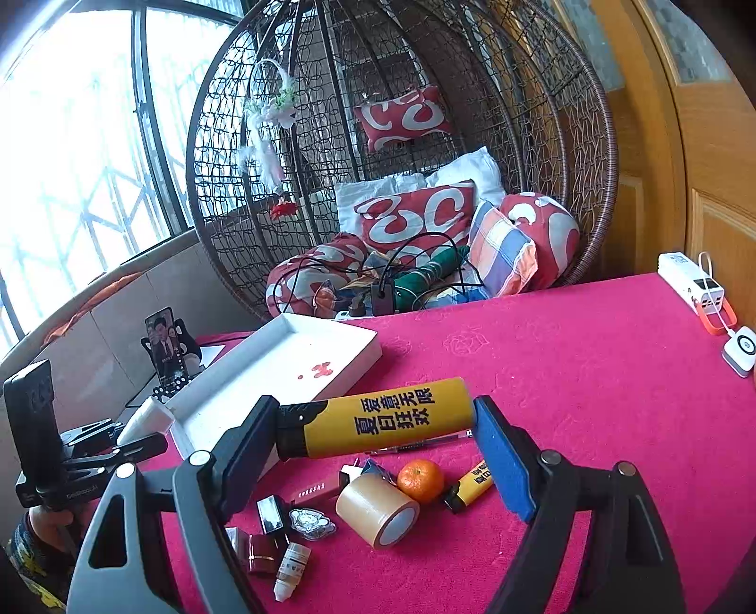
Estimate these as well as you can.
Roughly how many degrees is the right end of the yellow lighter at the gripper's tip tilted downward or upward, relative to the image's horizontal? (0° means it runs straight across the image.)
10 deg upward
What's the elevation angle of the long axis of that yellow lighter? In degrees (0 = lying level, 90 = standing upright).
16 deg
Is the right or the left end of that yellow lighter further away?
the right end
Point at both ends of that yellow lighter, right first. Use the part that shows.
column 472, row 401 and column 276, row 436
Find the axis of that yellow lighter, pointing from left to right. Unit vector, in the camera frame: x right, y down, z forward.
(0.97, -0.11, 0.21)
